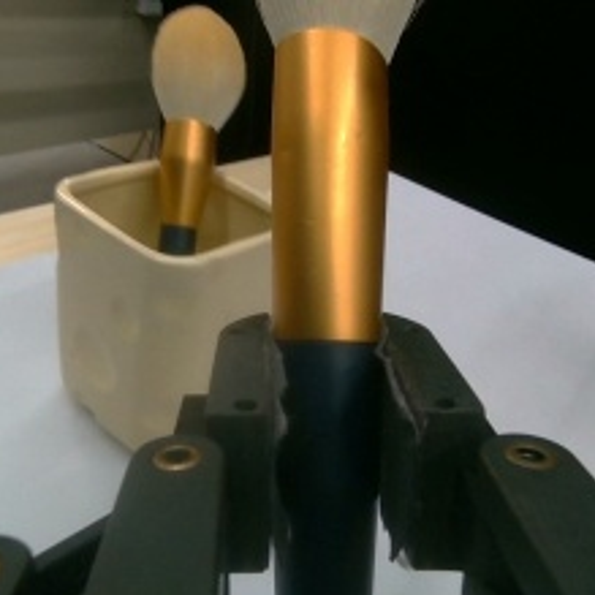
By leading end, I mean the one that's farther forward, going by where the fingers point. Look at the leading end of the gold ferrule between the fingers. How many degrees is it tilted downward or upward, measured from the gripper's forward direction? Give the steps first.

Ends: upper (334, 30); lower (324, 339)
Axis, lower to upper (right, down, forward): [0.03, -1.00, 0.03]
Fingers: [-0.05, -0.25, 0.97]
Result: Up by 74 degrees.

